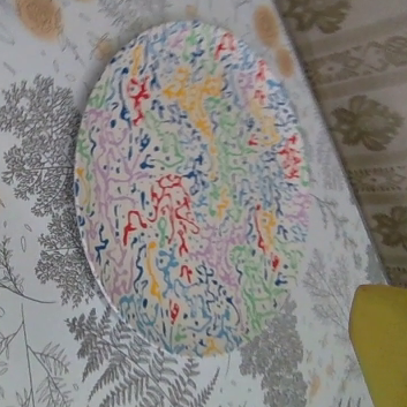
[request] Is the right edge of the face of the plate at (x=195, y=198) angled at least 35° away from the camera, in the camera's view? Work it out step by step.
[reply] Normal (right, down, forward): (0.73, -0.01, -0.68)
Result: Yes
